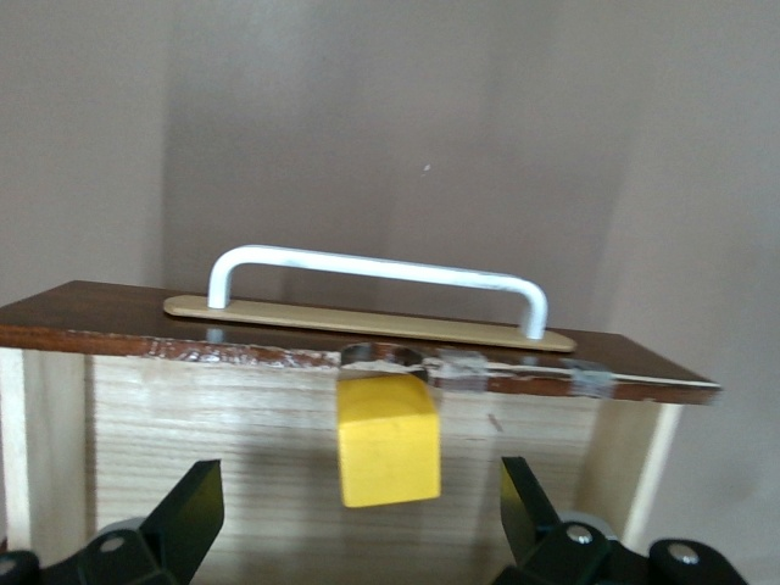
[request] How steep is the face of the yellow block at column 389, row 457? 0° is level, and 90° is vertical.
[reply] 1°
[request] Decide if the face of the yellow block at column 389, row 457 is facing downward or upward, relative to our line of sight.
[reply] downward
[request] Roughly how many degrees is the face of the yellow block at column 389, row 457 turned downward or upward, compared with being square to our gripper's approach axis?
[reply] 9° downward
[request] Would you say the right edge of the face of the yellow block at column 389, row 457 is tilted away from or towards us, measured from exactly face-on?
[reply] away from us
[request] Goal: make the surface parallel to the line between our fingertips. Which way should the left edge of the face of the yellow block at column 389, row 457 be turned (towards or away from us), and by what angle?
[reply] turn it 7° away from us
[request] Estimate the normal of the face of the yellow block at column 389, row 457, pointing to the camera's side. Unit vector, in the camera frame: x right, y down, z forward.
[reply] (0.12, 0.26, -0.96)
